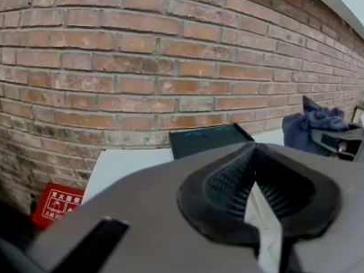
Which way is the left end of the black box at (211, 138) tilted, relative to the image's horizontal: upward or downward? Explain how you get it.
Ends: left (169, 145); right (251, 129)
Result: Down.
